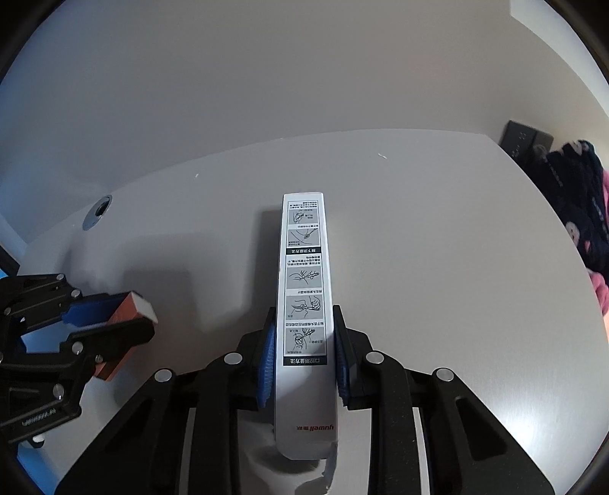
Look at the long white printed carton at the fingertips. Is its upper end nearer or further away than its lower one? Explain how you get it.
Ends: upper (301, 192); lower (306, 460)
Axis, lower to upper (right, down, forward): (-0.02, -0.83, 0.55)
Result: further away
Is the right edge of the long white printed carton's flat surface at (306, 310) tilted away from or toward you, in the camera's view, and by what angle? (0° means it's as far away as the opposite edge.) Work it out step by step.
Normal (right, down, forward): (-0.07, -0.56, -0.83)
Result: 4° toward me
